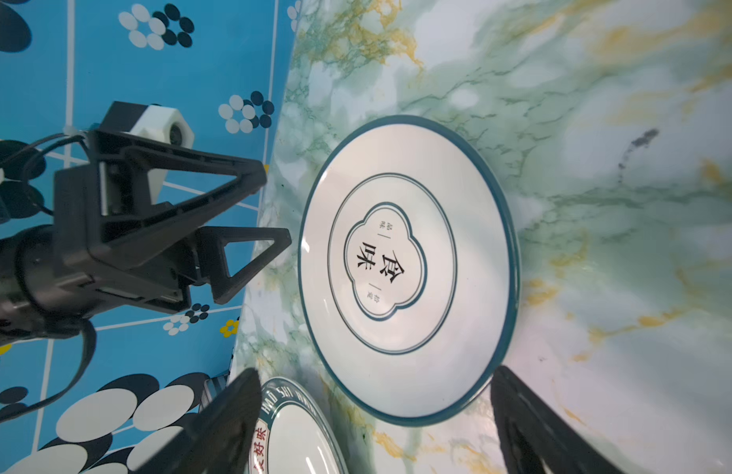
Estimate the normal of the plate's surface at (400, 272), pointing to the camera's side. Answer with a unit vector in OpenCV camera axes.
(-0.70, -0.01, -0.71)

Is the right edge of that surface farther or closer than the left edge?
closer

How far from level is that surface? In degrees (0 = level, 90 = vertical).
1 degree

